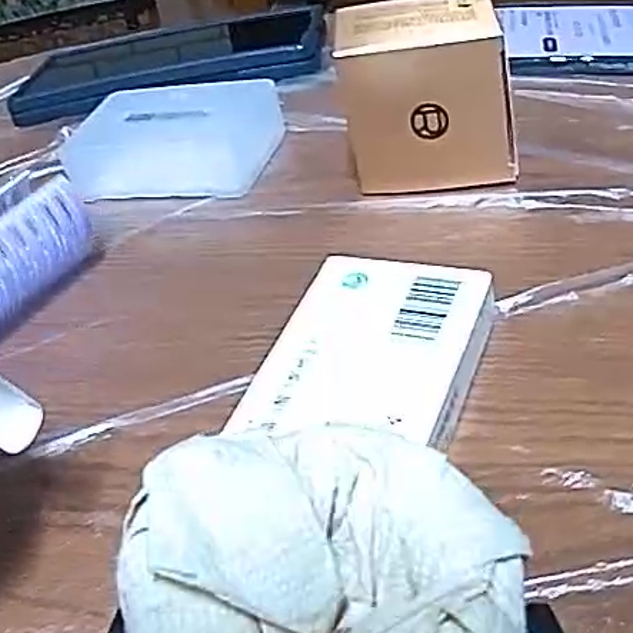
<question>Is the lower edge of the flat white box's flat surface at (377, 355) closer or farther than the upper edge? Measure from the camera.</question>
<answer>closer</answer>
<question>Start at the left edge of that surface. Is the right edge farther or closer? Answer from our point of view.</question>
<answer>closer</answer>
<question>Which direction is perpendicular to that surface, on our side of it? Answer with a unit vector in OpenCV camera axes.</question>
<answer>x=-0.17, y=-0.75, z=-0.64</answer>
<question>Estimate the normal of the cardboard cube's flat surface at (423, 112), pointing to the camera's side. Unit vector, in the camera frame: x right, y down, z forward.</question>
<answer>x=-0.09, y=0.61, z=-0.79</answer>
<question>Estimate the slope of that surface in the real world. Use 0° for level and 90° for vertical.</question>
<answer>87 deg</answer>
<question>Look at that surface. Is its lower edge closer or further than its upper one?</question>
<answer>further</answer>
